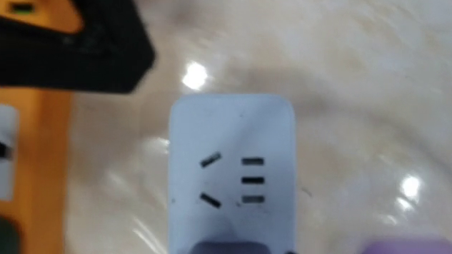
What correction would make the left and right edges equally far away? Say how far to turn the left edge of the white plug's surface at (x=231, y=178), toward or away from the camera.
Turn it 1° away from the camera
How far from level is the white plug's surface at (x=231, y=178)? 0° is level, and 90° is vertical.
3°
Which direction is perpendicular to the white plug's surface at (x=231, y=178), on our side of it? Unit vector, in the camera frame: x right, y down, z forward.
x=0.00, y=-0.08, z=-1.00
